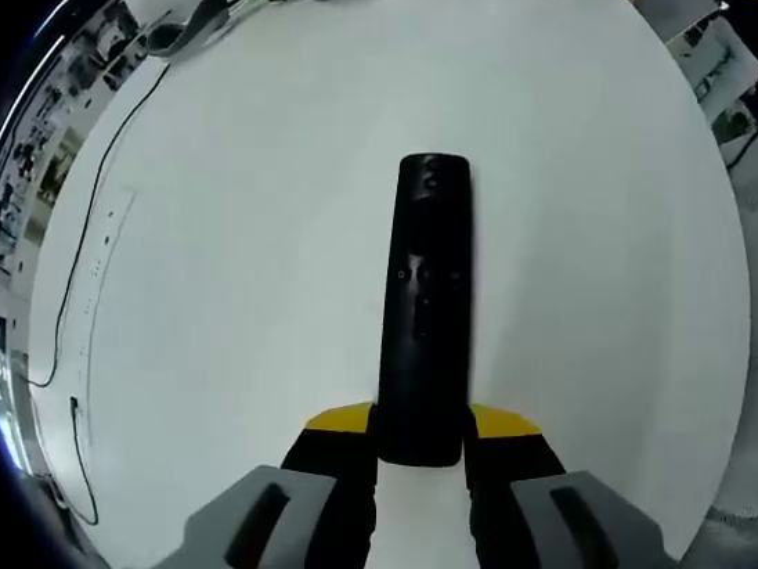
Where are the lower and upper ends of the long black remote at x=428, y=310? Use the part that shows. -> x=417, y=465 and x=438, y=154
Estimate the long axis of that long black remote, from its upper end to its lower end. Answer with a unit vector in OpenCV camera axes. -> [-0.11, 0.98, -0.19]
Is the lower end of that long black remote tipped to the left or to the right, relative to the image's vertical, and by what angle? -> left by 4°
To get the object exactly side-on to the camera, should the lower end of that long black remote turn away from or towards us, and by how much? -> turn it away from us by 9°
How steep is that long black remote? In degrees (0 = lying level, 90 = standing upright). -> 1°
